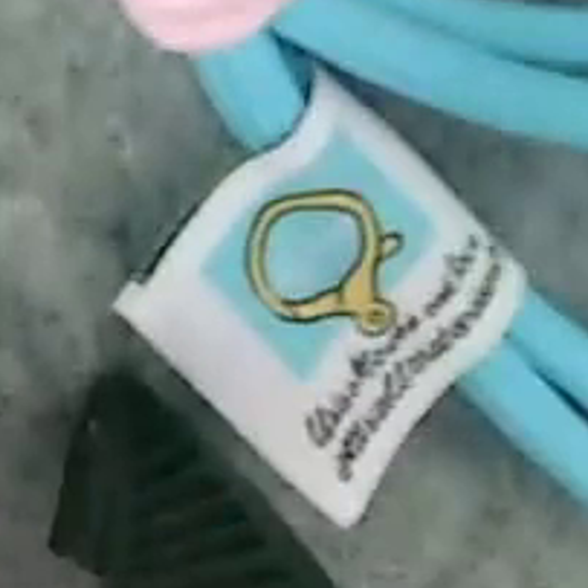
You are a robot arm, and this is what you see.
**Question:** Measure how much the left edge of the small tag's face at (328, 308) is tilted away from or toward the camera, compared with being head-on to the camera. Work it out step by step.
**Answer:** Normal (right, down, forward): x=0.36, y=0.38, z=-0.86
Result: 24 degrees toward

